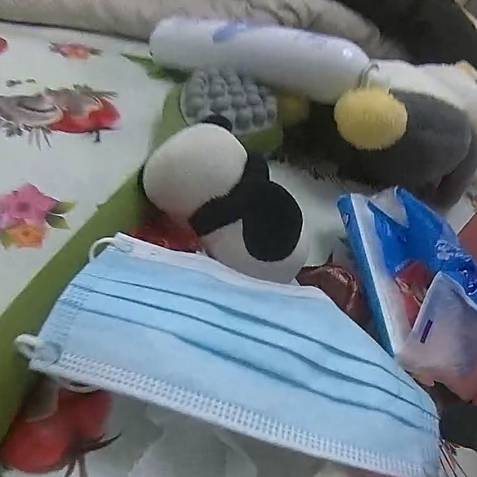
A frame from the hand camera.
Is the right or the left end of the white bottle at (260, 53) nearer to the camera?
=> The right end
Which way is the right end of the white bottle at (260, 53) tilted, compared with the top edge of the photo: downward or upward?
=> Downward
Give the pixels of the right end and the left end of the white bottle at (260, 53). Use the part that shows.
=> (369, 81) and (150, 36)
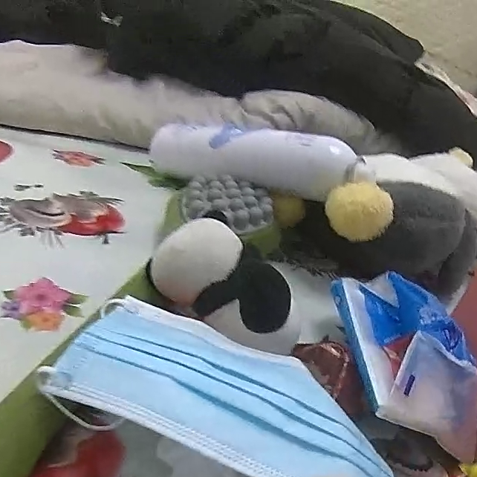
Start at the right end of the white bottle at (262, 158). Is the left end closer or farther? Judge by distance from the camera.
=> Farther
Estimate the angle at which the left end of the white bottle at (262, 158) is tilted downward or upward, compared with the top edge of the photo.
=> 8 degrees upward
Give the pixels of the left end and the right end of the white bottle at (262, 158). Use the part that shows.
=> (149, 147) and (374, 177)
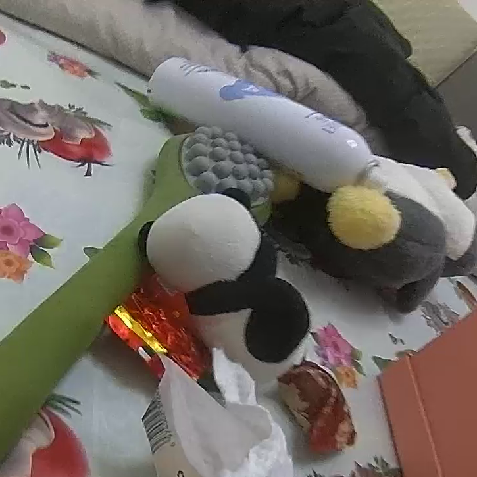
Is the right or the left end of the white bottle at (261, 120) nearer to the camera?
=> The right end
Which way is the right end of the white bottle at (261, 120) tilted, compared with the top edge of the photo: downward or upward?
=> Downward
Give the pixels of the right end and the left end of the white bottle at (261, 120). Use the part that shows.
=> (365, 177) and (153, 73)
